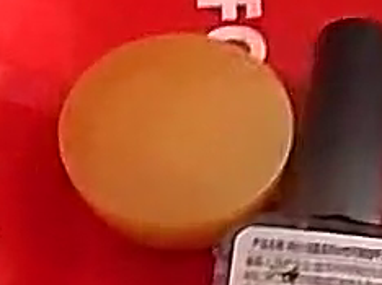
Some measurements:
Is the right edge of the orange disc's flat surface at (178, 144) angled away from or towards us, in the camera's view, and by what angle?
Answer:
Towards by 5°
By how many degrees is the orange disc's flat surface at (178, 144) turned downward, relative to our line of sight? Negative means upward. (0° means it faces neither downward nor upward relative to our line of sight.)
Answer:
-33
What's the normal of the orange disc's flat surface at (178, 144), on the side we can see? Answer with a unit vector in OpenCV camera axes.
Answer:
[-0.06, -0.54, -0.84]
